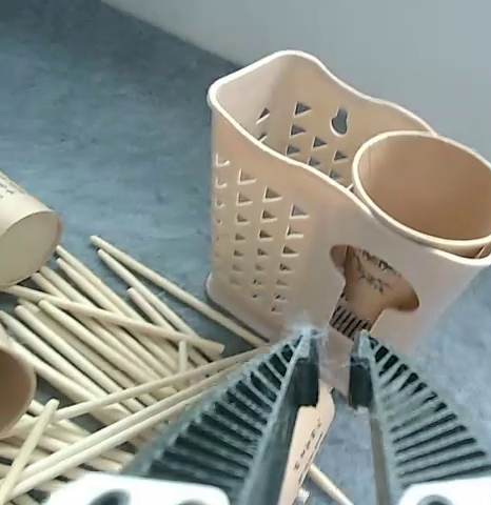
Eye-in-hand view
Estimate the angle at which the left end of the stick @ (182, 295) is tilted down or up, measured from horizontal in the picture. 32° up
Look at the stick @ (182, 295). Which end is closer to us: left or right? right
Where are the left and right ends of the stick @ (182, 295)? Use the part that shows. (90, 238) and (265, 346)
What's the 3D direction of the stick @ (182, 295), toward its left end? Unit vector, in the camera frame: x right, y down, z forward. [-0.82, -0.51, 0.28]
